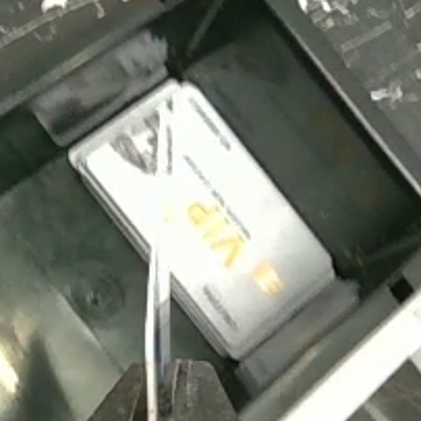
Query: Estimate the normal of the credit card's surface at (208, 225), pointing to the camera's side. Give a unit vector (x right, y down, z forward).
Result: (0.28, -0.24, -0.93)
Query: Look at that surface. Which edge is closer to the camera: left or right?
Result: The left edge.
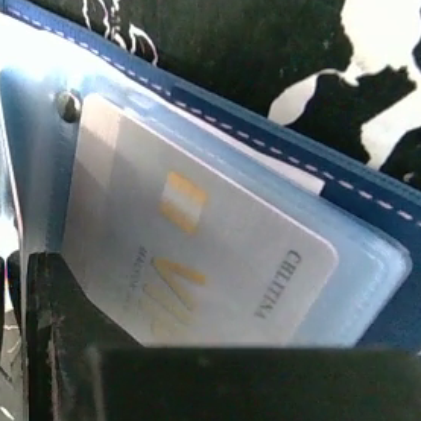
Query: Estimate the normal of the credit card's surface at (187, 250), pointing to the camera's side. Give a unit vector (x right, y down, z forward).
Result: (-0.55, 0.43, -0.72)
